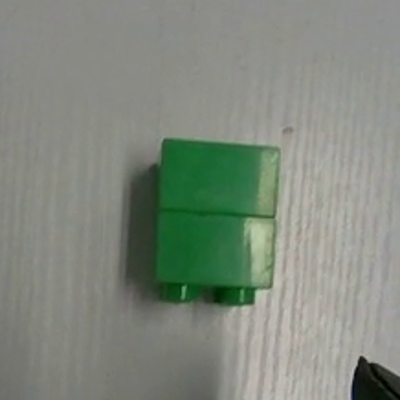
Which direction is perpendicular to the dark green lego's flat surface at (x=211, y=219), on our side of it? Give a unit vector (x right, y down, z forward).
(0.11, -0.15, -0.98)
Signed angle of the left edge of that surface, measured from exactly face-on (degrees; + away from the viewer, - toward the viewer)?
-7
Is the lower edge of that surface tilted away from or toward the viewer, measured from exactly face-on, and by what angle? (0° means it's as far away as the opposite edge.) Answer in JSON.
{"direction": "toward", "degrees": 7}
